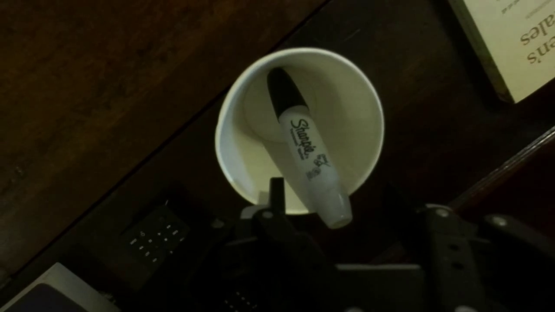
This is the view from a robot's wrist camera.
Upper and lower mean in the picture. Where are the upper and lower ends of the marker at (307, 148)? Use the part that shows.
(274, 68) and (340, 227)

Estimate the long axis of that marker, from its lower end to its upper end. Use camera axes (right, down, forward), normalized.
(-0.25, -0.75, 0.61)

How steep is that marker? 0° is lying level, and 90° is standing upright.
55 degrees

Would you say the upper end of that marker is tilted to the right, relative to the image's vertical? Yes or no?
no

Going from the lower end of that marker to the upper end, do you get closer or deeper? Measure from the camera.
deeper

